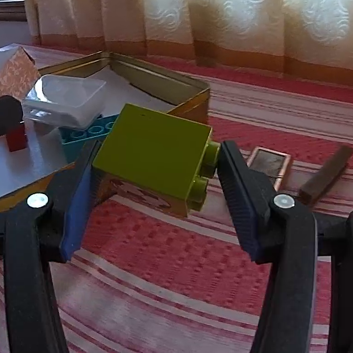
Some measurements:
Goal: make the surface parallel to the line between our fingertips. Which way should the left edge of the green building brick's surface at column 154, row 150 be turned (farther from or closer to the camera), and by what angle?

turn it 9° closer to the camera

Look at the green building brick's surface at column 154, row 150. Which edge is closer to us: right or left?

right

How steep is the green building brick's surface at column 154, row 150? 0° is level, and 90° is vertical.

31°

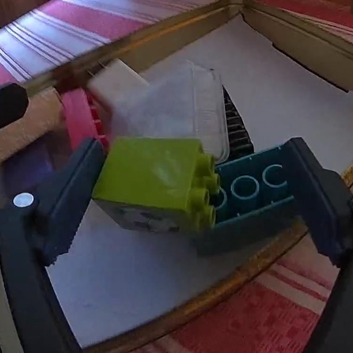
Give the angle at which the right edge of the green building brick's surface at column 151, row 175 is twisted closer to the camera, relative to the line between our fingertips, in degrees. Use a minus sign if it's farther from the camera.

7

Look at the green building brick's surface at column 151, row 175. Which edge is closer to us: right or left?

right

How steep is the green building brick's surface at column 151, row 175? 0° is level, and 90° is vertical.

5°

